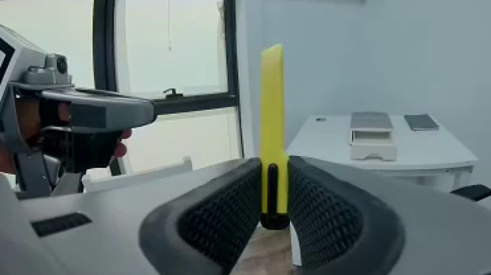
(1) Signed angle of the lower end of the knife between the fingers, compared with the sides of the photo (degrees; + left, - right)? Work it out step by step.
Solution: Ends: lower (274, 229); upper (271, 44)
Result: -1
